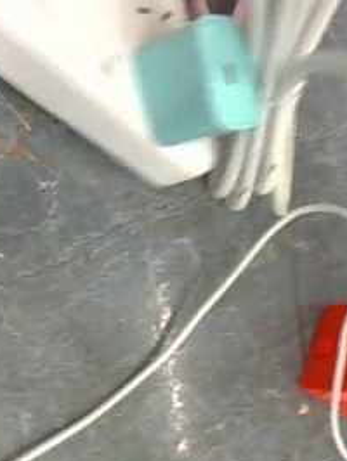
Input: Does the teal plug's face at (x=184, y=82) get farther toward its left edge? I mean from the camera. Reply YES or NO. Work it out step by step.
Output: Normal (right, down, forward): x=-0.50, y=0.19, z=-0.84
Result: YES
